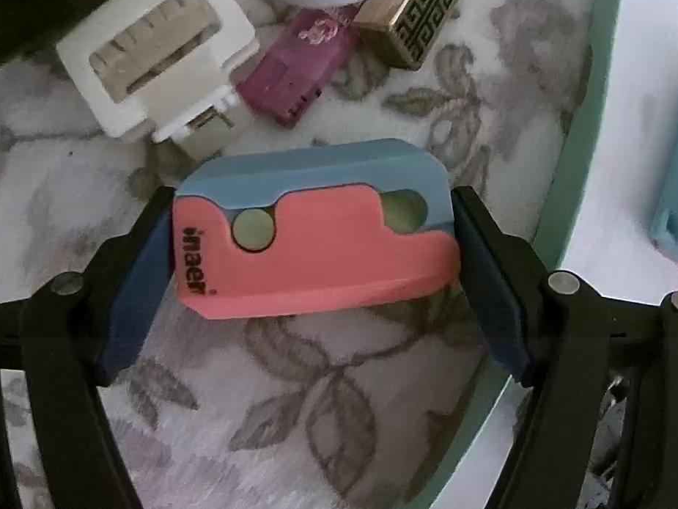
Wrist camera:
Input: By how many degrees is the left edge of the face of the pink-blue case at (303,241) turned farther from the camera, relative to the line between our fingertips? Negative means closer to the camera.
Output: 2
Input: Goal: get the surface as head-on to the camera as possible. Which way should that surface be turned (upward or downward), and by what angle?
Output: Turn it down by 2 deg.
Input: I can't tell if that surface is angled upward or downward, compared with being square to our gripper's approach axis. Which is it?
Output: Up.
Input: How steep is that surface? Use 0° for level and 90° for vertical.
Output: 3 deg.
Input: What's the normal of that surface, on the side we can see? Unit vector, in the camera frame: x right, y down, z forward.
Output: (0.02, -0.01, -1.00)
